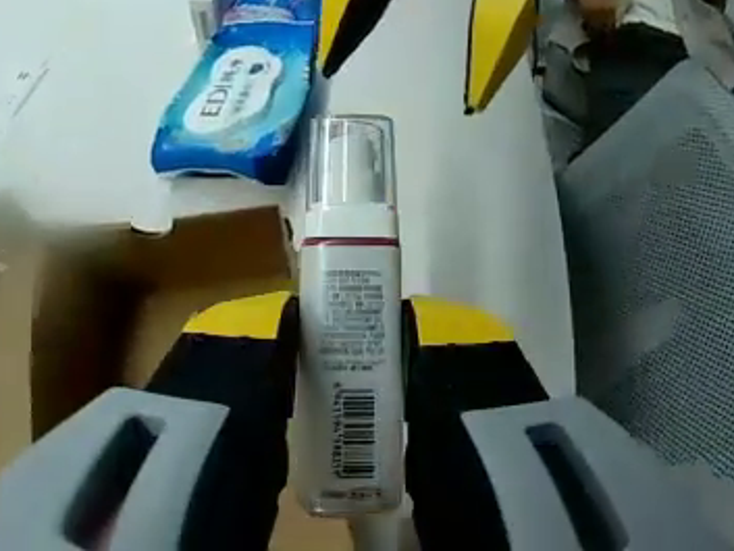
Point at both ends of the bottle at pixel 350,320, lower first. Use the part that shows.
350,516 and 349,117

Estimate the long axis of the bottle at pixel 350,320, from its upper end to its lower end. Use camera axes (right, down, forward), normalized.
(0.02, 0.97, -0.24)

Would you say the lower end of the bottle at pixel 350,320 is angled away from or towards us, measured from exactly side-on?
towards

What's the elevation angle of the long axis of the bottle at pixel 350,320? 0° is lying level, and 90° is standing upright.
8°

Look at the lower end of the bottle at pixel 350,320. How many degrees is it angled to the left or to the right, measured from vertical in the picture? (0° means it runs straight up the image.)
0°

